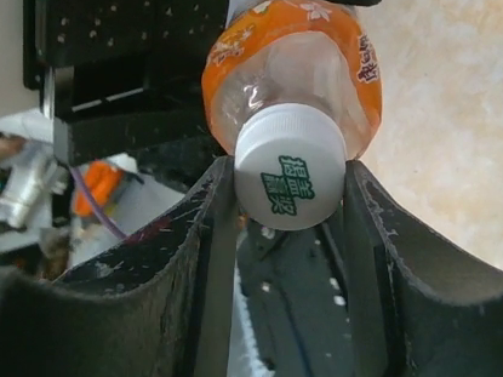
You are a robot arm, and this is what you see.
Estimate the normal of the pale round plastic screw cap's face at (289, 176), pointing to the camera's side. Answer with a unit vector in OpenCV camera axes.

[-0.15, 0.50, -0.85]

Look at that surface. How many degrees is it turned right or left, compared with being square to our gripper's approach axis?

4° left

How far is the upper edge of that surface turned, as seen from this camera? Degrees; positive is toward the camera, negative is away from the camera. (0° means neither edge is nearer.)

29

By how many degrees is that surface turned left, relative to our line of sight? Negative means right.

6

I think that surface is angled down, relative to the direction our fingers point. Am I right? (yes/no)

no

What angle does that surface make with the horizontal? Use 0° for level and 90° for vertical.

65°

